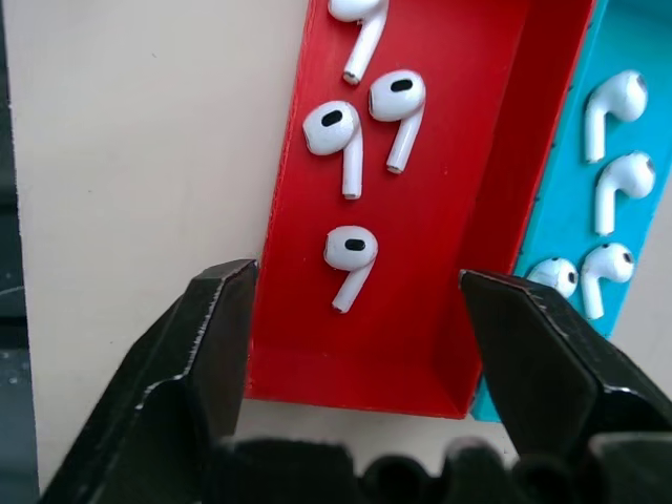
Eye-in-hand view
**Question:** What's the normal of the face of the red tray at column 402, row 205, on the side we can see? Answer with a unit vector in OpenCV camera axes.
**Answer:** (0.15, 0.22, -0.96)

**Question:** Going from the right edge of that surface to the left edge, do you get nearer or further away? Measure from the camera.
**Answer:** Nearer

